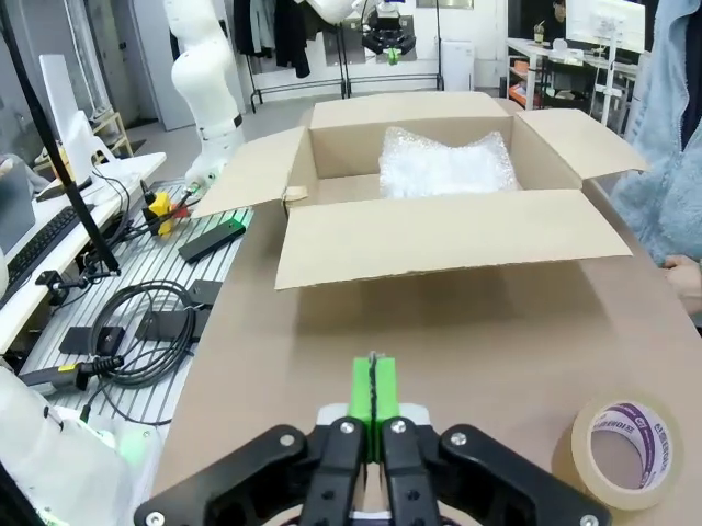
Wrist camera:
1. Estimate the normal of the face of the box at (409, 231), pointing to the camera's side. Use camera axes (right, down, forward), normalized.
[-0.10, -0.76, -0.64]
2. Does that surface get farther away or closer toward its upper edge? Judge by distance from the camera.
farther away
